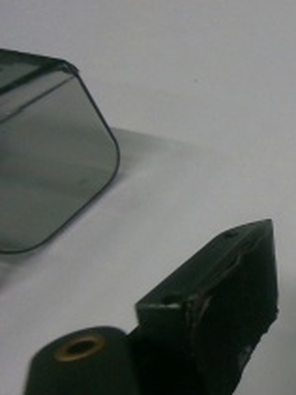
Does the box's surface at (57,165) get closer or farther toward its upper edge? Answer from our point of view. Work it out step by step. Normal (right, down, forward): x=0.76, y=0.21, z=-0.62
Result: closer
